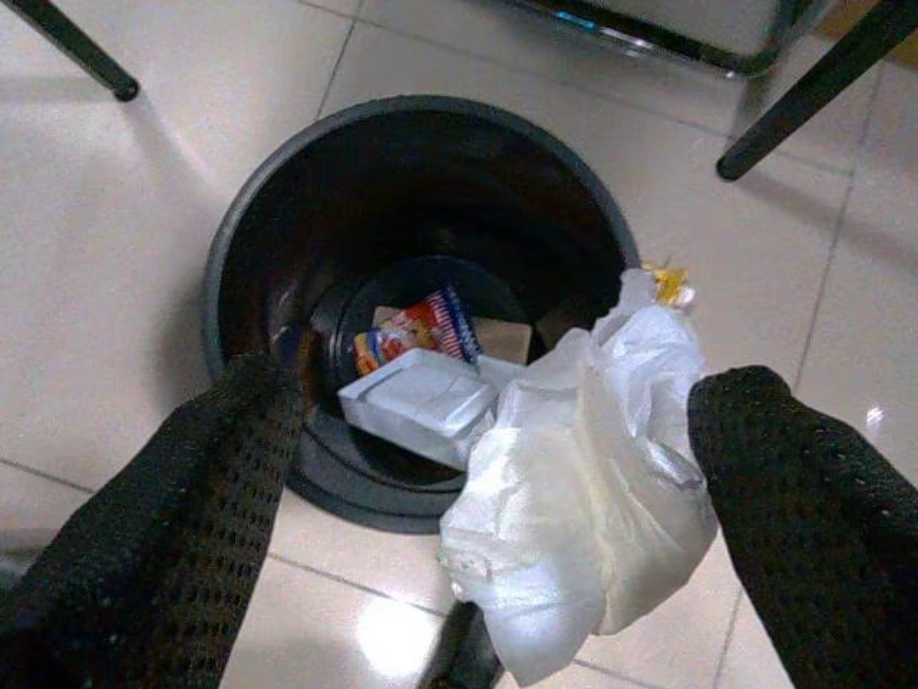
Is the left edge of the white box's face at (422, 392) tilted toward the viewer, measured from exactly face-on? No
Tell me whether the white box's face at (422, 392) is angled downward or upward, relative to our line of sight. Upward
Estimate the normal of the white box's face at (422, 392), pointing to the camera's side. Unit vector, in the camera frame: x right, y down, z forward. (-0.17, -0.89, -0.42)
